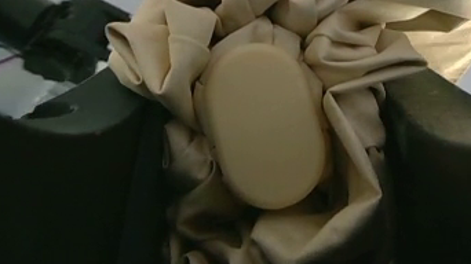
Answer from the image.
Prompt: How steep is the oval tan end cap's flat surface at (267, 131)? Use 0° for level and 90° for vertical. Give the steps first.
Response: Normal (right, down, forward): [-0.12, 0.15, -0.98]
Up: [0.89, 0.46, 0.04]
Result: 85 deg.

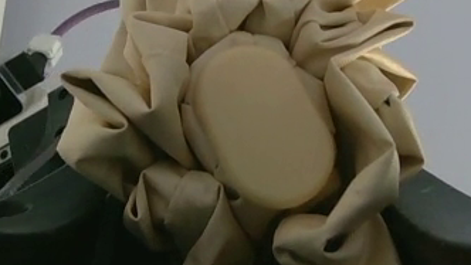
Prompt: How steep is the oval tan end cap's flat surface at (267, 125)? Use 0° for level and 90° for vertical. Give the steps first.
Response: Normal (right, down, forward): [0.10, -0.24, -0.97]
Up: [0.99, 0.16, 0.02]
Result: 88 deg.

